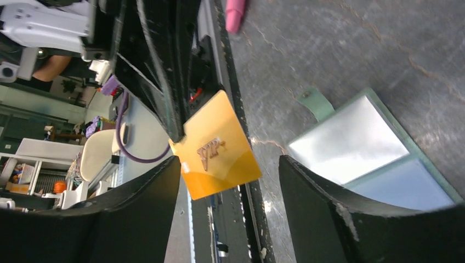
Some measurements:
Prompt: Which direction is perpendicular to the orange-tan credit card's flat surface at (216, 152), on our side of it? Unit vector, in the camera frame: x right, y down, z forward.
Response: [-0.70, 0.19, -0.69]

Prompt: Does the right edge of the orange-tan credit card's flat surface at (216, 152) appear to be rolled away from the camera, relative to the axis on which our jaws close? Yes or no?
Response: No.

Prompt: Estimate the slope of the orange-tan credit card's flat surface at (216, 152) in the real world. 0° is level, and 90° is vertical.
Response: 27°.

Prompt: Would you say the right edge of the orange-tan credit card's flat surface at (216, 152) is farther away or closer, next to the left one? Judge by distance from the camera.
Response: Closer.

